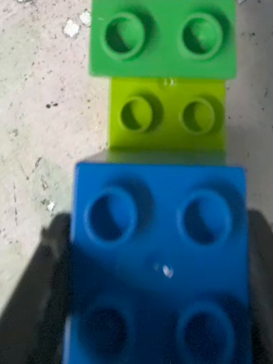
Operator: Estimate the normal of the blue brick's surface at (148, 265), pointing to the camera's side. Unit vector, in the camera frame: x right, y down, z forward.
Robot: (-0.09, 0.23, -0.97)
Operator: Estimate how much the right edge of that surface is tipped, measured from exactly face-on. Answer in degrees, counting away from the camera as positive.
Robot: -4
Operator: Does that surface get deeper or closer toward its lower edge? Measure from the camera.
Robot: Deeper
